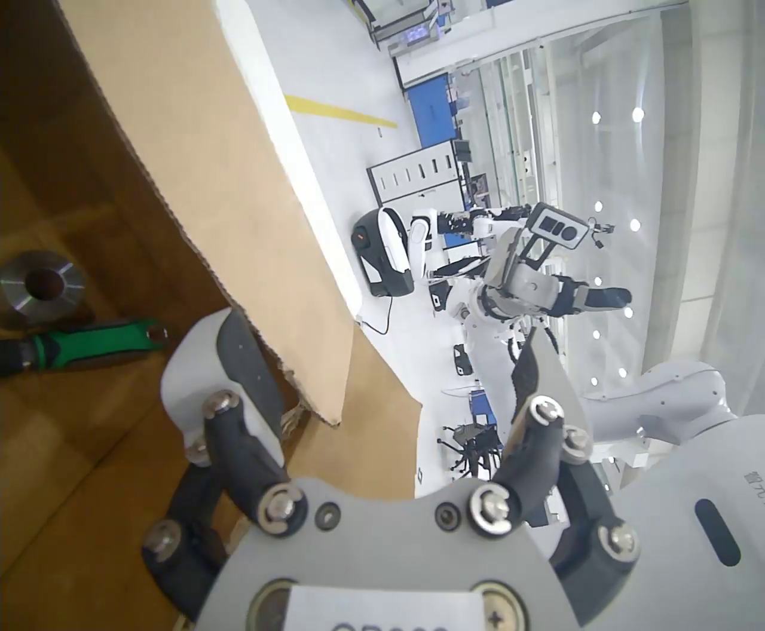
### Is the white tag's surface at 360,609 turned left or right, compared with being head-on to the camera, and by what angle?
Left by 4 deg

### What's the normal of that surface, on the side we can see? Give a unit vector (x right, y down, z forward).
[-0.02, -0.81, -0.59]

